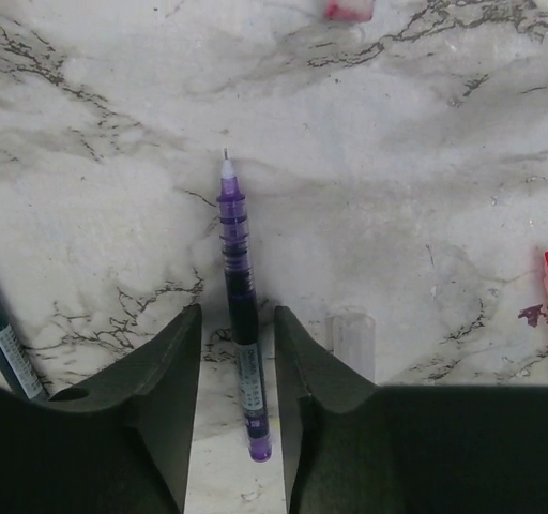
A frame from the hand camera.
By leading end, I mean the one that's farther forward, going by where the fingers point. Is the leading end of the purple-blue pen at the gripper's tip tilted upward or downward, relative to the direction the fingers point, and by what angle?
62 degrees upward

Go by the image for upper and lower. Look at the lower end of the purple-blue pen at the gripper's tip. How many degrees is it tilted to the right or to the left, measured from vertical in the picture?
7 degrees to the right

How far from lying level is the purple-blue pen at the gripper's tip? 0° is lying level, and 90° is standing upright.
1 degree

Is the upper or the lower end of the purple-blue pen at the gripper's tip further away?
the lower end

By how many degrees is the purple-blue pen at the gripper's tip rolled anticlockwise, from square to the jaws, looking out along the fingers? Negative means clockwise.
6

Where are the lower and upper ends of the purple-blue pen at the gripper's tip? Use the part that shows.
(260, 462) and (224, 150)

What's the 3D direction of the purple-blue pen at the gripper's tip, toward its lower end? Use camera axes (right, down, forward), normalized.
x=0.07, y=0.93, z=0.37

